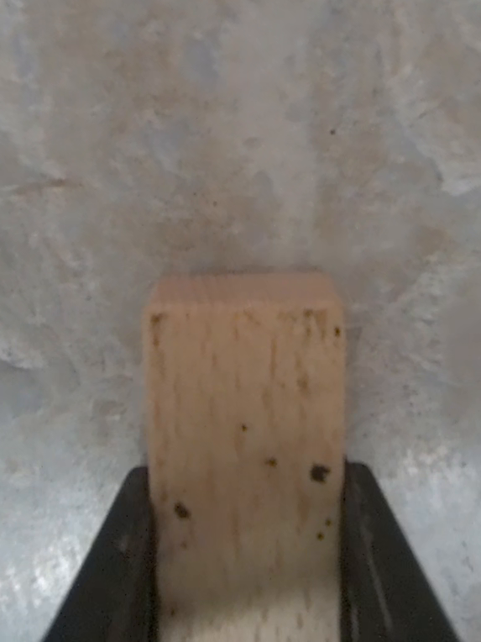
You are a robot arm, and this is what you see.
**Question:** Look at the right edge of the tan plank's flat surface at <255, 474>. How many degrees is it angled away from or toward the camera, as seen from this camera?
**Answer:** Away from the camera by 2°

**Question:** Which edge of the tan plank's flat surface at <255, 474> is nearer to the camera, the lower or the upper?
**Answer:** The upper edge

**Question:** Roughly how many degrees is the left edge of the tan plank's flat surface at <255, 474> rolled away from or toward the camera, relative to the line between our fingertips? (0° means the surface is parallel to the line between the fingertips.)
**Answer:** Toward the camera by 1°

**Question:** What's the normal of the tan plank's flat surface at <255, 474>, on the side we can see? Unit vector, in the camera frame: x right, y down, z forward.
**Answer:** [0.00, 0.36, -0.93]

